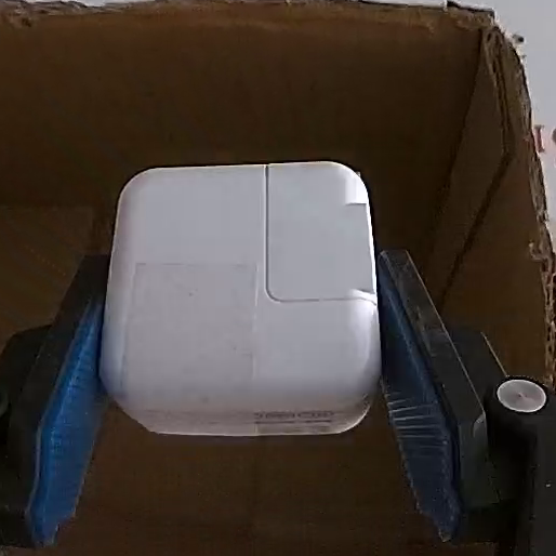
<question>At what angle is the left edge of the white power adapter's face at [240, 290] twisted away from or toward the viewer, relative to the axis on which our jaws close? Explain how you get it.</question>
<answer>Normal (right, down, forward): x=0.00, y=-0.35, z=-0.94
Line between the fingertips: x=1.00, y=-0.01, z=0.06
Result: 3° away.</answer>
